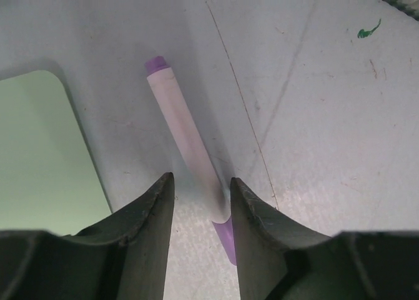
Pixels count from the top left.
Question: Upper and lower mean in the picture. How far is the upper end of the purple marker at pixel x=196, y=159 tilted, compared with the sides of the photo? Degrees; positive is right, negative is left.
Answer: -23

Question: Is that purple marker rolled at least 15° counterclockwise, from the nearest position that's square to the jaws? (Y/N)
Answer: Y

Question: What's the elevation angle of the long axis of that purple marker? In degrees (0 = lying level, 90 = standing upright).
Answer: 3°

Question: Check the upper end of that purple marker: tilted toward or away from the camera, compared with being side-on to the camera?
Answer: toward the camera

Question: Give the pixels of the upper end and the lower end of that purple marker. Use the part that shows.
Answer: x=153, y=58 and x=240, y=262

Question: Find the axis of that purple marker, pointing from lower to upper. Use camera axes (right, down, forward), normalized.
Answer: (-0.36, -0.89, -0.29)

